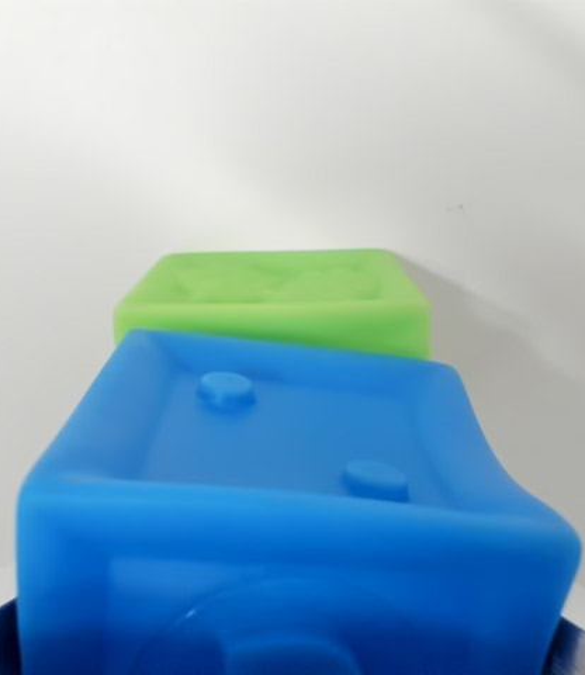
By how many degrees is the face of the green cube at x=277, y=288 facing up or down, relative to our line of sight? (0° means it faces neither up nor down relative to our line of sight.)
Up by 76°.

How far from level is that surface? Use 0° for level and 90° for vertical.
88°.

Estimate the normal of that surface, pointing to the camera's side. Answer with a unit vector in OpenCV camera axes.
(-0.02, -0.95, -0.31)

